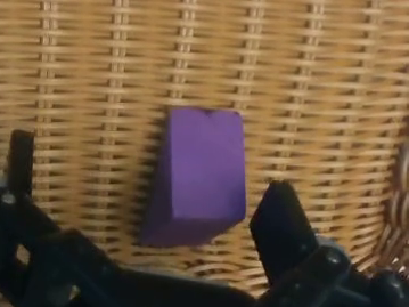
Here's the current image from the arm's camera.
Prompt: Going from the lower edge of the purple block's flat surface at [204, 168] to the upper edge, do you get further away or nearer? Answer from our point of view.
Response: further away

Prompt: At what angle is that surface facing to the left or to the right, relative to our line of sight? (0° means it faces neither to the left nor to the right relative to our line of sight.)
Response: 23° right

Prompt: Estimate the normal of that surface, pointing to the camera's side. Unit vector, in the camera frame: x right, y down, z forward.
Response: (0.36, -0.38, -0.85)

